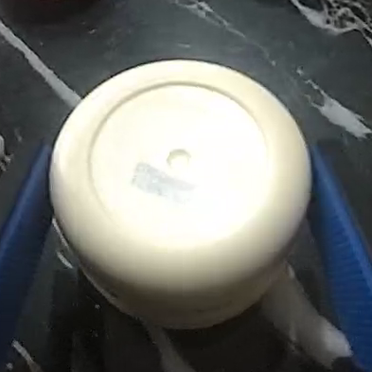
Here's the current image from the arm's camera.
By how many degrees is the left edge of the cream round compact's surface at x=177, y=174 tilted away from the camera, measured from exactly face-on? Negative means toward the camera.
5

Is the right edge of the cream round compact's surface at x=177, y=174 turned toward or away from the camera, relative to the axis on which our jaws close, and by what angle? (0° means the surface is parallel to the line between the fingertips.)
Toward by 4 degrees.

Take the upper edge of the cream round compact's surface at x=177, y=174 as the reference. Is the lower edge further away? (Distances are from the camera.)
No.

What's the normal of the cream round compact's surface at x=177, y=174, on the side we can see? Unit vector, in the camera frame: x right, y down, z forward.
[-0.06, -0.39, -0.92]

